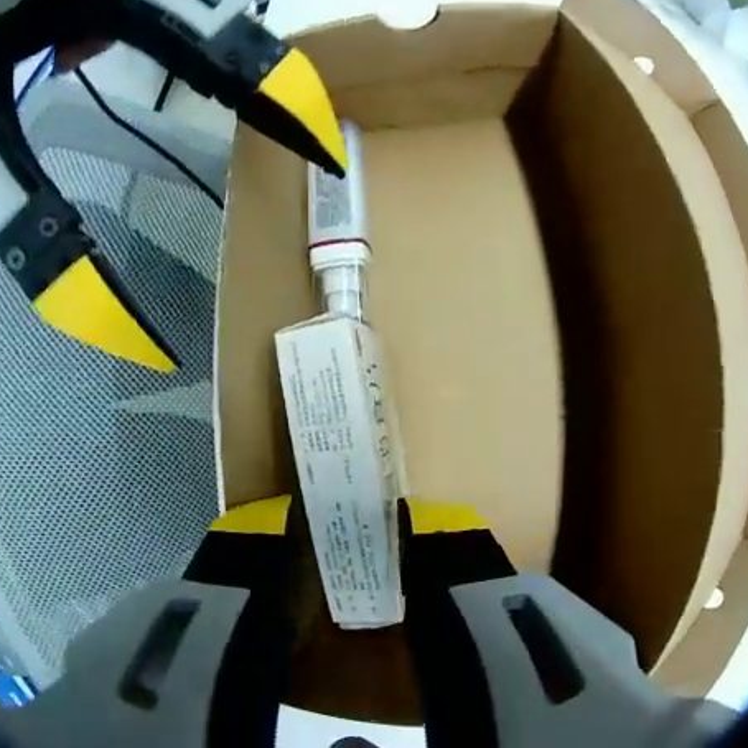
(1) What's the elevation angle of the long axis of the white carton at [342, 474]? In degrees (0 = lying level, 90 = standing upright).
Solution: 0°
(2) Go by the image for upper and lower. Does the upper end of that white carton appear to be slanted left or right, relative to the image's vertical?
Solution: left
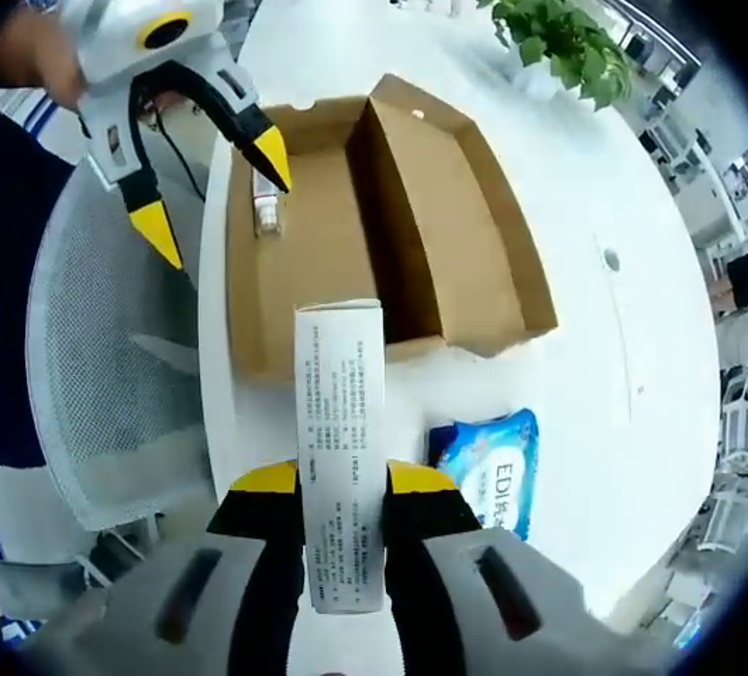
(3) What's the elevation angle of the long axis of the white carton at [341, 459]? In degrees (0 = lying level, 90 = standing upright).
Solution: 3°
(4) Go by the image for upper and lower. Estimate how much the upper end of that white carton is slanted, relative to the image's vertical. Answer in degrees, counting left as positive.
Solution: 2
